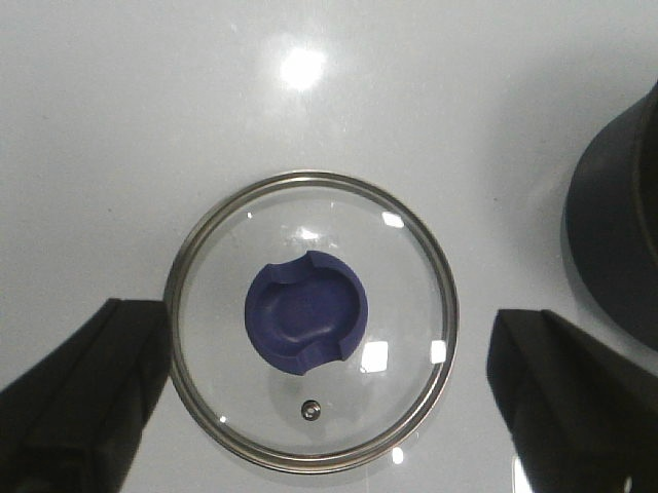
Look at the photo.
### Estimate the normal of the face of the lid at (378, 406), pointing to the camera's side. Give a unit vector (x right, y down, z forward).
[-0.03, -0.15, -0.99]

